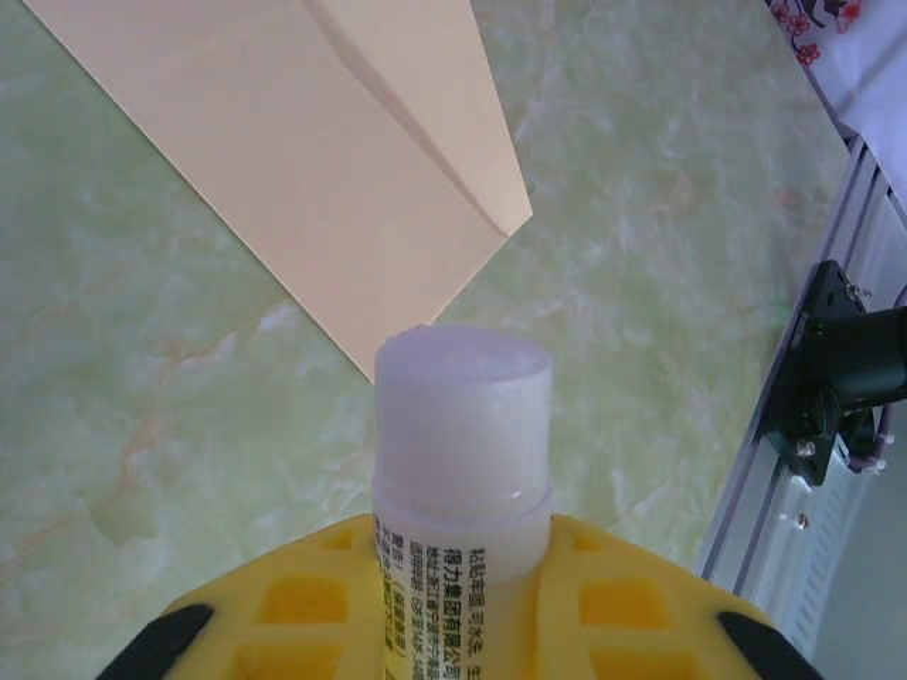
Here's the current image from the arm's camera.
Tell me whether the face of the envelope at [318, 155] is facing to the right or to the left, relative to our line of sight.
to the right

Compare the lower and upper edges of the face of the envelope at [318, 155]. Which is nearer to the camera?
the lower edge

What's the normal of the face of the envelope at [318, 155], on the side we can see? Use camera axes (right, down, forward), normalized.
(0.54, -0.19, -0.82)

